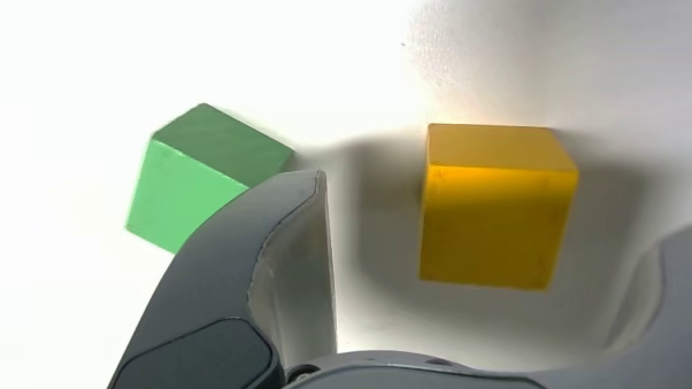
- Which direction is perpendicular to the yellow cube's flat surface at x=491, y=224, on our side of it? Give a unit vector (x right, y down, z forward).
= x=-0.15, y=0.37, z=-0.91
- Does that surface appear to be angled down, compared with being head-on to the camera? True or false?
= true
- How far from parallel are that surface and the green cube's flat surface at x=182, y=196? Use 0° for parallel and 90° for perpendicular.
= 3 degrees
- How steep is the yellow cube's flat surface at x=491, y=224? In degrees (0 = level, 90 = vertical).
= 4 degrees
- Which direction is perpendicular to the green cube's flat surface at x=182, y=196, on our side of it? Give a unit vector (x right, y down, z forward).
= x=-0.12, y=0.40, z=-0.91
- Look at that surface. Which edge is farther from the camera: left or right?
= left
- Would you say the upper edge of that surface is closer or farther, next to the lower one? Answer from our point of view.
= closer
